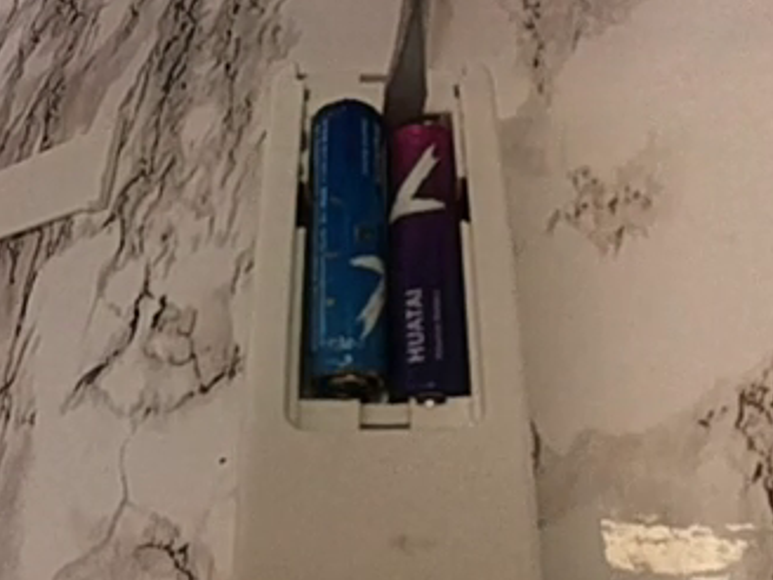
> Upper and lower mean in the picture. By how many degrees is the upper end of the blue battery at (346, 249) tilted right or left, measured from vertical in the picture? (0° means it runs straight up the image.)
right by 1 degree
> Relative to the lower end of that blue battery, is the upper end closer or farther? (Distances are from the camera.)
farther
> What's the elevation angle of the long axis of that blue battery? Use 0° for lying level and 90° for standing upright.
2 degrees
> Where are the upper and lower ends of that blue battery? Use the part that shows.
(349, 100) and (344, 399)
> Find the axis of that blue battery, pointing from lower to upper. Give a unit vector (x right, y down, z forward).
(-0.01, -0.89, 0.46)
